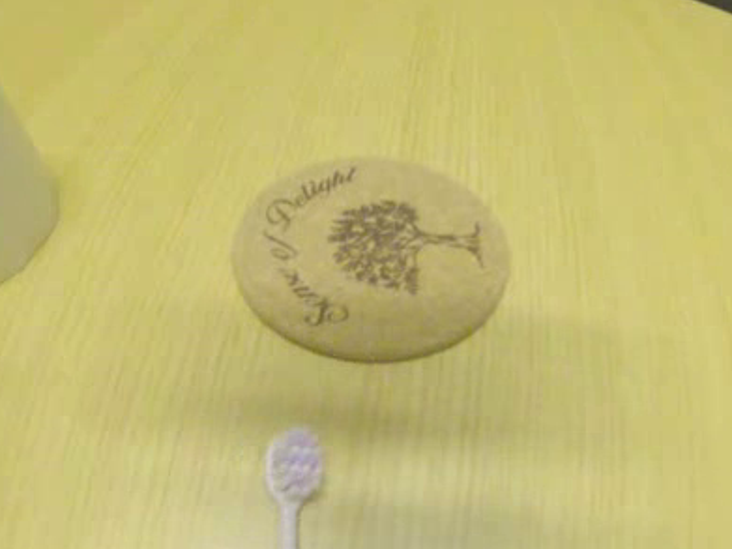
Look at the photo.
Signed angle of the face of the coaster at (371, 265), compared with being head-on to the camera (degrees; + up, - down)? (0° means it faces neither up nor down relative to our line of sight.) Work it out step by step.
Normal (right, down, forward): x=0.03, y=-0.61, z=-0.79
Result: 39
